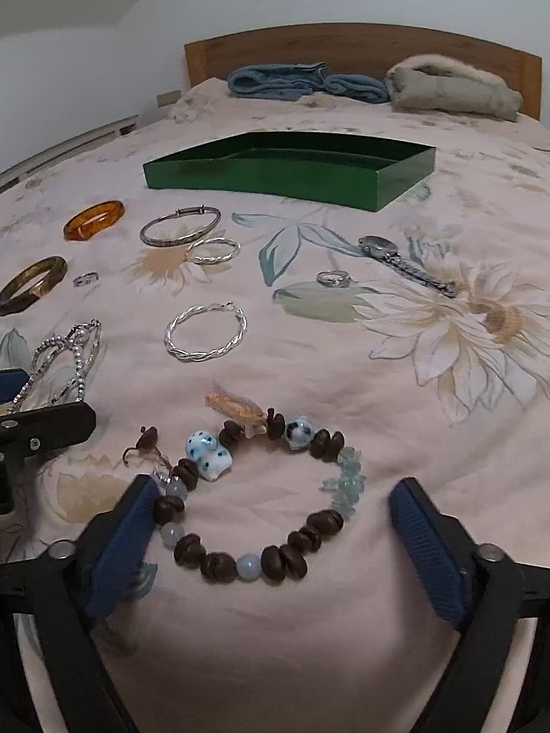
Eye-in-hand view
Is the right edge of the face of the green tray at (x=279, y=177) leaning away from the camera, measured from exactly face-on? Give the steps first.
Normal (right, down, forward): (-0.58, 0.55, -0.60)
Result: no
